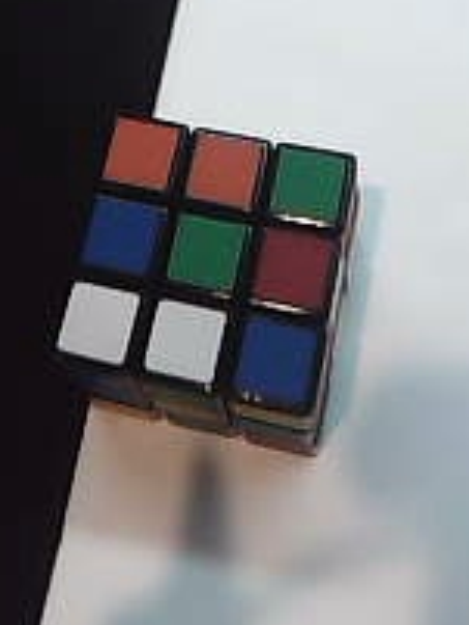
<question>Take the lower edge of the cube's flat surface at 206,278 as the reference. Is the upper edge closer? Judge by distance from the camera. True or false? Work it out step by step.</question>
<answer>Normal (right, down, forward): x=-0.06, y=-0.25, z=-0.97
Result: false</answer>
